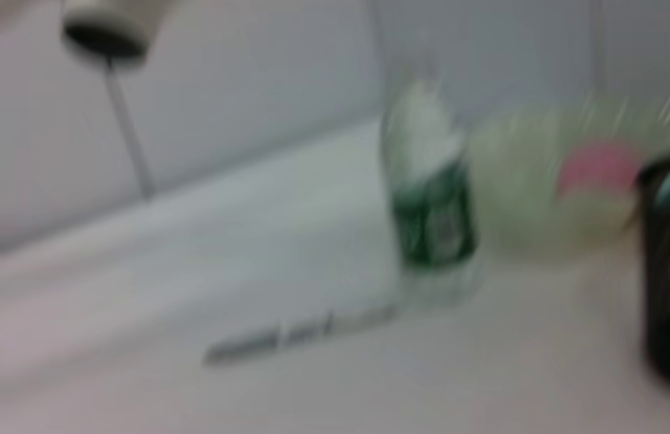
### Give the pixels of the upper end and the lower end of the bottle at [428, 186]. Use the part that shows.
[408, 69] and [447, 302]

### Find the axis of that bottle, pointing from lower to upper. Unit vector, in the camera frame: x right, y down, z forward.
x=-0.20, y=-0.92, z=-0.35

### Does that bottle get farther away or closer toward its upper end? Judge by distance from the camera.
closer

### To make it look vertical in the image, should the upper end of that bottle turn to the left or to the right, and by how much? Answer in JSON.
{"turn": "right", "degrees": 9}

